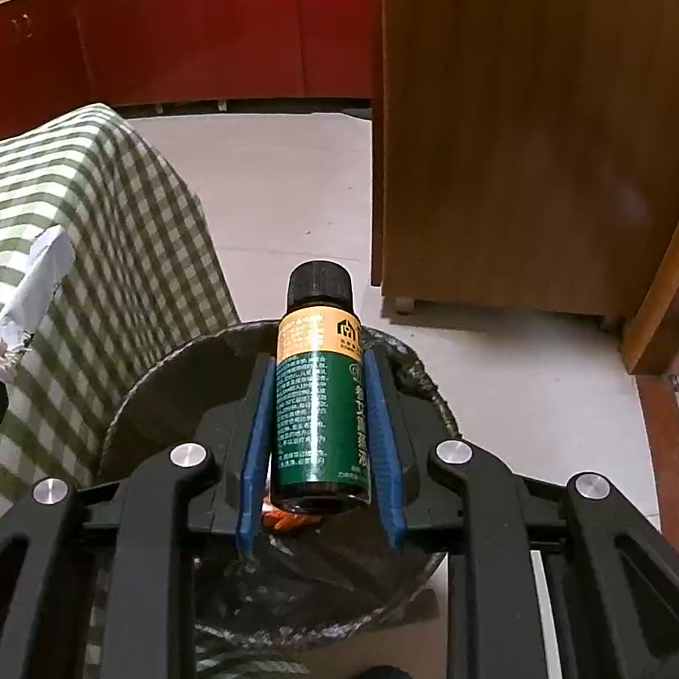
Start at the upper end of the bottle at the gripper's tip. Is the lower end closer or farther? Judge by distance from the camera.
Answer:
closer
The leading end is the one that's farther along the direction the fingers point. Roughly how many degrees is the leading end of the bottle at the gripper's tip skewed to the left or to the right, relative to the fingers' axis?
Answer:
1° right
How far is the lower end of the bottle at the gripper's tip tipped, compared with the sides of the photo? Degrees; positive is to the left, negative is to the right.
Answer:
1
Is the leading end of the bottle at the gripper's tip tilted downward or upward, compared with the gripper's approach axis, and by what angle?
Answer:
29° up
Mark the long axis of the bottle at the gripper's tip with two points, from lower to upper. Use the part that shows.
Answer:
[318, 513] and [322, 260]
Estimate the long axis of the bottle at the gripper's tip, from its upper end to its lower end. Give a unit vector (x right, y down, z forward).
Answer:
(0.01, 0.82, -0.58)
